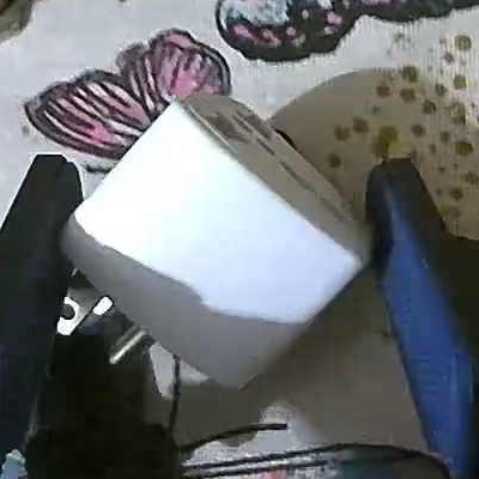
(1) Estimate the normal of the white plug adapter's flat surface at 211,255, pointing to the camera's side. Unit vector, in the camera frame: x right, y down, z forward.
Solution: (-0.02, 0.42, -0.91)
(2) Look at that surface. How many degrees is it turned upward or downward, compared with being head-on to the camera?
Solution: down by 26 degrees
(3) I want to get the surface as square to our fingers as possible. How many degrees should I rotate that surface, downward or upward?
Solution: turn it down by 9 degrees
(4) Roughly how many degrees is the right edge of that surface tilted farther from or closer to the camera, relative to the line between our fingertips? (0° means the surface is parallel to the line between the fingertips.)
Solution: closer by 3 degrees
